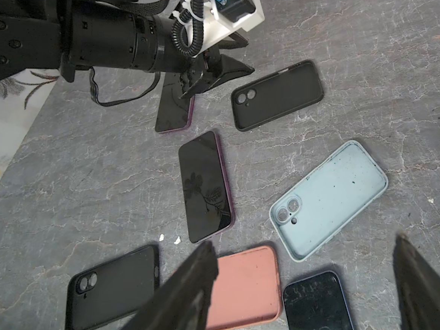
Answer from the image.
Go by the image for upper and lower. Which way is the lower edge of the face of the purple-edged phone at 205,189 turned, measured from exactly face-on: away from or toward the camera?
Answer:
Toward.
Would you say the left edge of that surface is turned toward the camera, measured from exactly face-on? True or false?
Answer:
False.
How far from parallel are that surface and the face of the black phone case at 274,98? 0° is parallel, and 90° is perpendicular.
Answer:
2 deg.
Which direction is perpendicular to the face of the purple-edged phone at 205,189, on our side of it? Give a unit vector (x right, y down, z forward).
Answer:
[-0.57, -0.22, -0.79]
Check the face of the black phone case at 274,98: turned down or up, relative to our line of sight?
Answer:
Up.
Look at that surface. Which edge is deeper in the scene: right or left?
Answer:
Left.
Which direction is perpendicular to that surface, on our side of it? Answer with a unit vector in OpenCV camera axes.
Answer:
[-0.54, -0.24, -0.80]
